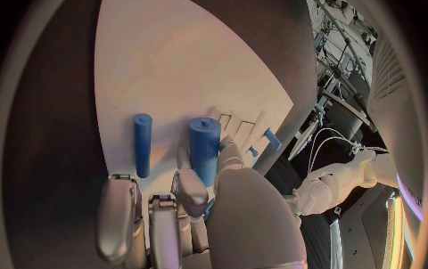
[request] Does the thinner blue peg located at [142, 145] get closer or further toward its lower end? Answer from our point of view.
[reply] Further.
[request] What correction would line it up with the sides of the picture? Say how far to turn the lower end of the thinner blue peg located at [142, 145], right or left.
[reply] 0 degrees.
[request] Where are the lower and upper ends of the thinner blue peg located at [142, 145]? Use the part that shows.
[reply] [143, 177] and [143, 113]
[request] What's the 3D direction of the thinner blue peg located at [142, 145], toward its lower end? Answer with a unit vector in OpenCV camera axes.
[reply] (-0.38, 0.83, 0.42)
